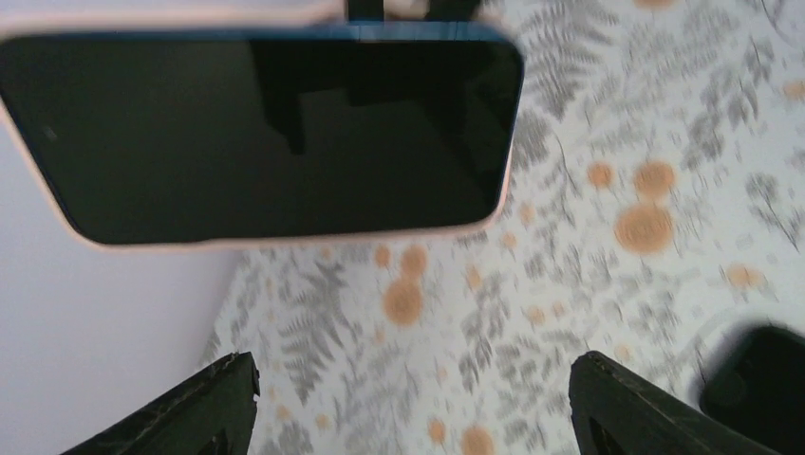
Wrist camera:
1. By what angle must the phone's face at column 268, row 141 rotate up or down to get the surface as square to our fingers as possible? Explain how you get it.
Normal (right, down, forward): (0.13, 0.58, -0.80)
Fingers: (0.02, -0.42, 0.91)
Result: Turn it 11° up.
